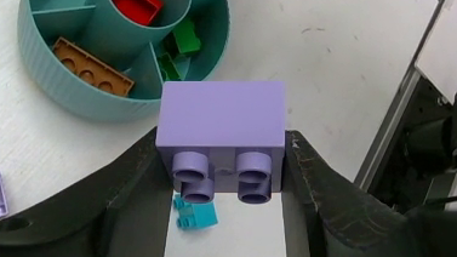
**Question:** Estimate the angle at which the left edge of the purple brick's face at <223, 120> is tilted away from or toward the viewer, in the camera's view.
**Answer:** 5 degrees away

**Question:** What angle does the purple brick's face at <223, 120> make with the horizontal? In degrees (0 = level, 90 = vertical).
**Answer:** 33 degrees

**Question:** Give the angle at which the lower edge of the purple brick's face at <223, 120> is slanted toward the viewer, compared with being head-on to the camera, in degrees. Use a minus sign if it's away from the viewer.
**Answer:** 25

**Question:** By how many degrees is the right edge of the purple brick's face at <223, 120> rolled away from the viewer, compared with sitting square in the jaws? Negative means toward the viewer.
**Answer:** -1

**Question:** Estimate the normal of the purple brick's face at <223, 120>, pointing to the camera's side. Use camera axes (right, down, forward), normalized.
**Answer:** [-0.06, -0.41, -0.91]

